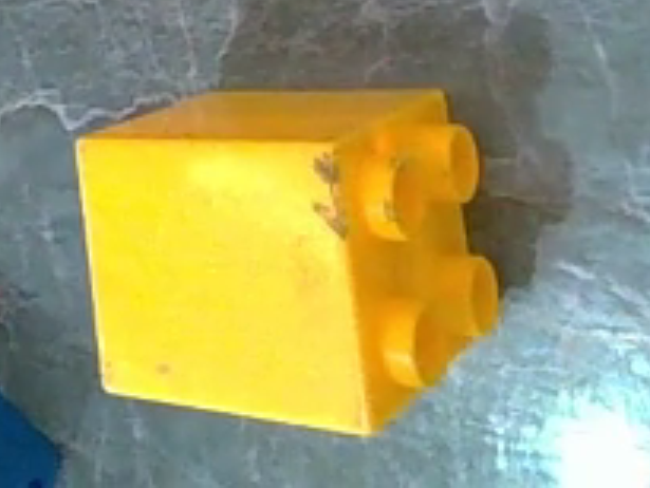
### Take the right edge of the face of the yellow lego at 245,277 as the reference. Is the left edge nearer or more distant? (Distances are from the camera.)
more distant

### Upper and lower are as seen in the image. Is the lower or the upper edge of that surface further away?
lower

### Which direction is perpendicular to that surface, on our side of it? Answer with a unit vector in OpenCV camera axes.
[-0.48, 0.30, -0.82]

